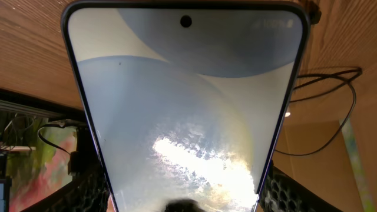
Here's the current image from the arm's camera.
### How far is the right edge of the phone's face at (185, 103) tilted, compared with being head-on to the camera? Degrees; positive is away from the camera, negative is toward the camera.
-1

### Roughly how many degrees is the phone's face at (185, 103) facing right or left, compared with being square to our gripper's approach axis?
0°.

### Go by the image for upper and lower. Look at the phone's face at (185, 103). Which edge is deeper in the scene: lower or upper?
Lower.

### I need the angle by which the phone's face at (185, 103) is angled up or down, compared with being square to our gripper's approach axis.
3° down.

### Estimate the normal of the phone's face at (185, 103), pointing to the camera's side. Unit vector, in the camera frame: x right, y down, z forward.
(0.00, 0.48, -0.88)

